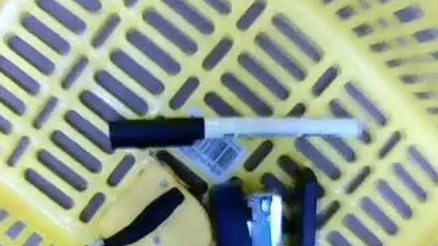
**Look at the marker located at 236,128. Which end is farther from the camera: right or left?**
Right.

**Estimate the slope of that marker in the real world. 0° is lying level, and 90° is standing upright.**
3 degrees.

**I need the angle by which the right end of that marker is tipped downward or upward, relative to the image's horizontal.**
2 degrees up.

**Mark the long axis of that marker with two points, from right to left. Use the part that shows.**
363,126 and 109,135

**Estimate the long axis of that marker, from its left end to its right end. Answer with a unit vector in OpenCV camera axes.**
(0.99, -0.04, 0.11)

